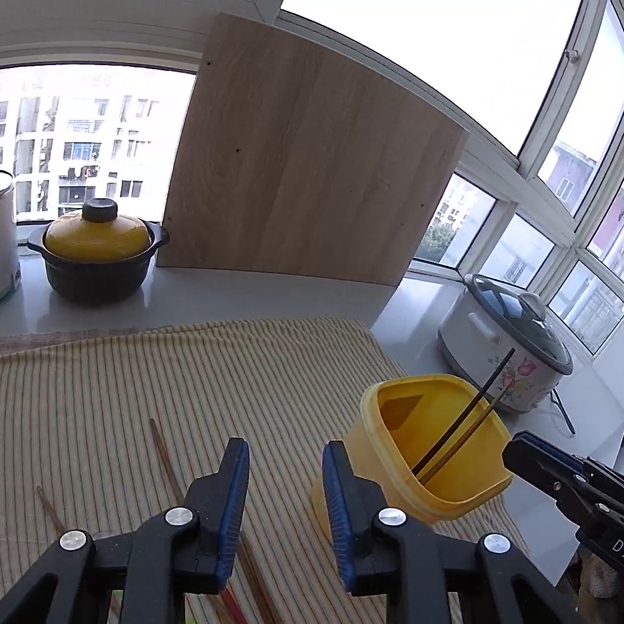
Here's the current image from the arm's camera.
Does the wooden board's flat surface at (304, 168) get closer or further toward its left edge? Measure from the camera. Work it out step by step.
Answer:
Normal (right, down, forward): [0.45, 0.57, -0.68]
Result: closer
